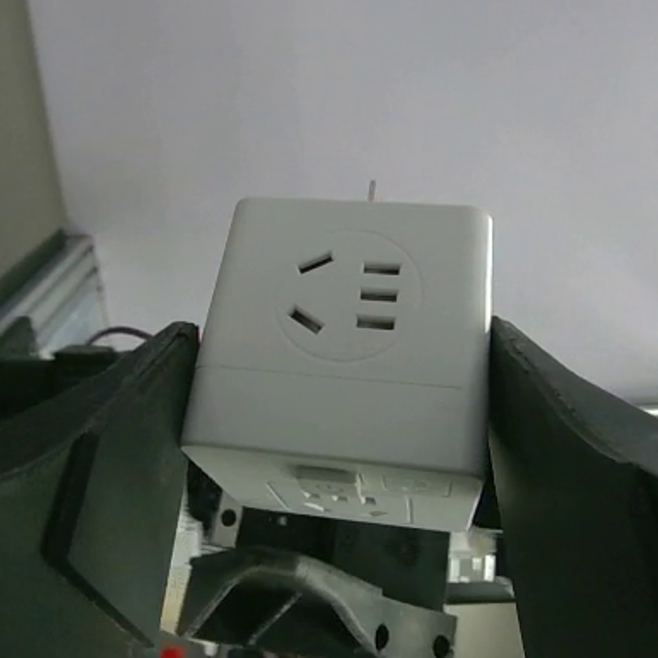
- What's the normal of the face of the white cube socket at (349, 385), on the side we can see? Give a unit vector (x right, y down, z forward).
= x=-0.12, y=-0.46, z=-0.88
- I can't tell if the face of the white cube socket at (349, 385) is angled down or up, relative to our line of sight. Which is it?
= Up.
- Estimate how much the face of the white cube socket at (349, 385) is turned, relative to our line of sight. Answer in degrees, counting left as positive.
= 6
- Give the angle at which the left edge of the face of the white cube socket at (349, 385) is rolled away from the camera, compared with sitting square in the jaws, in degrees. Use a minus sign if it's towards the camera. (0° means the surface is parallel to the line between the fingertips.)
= 6
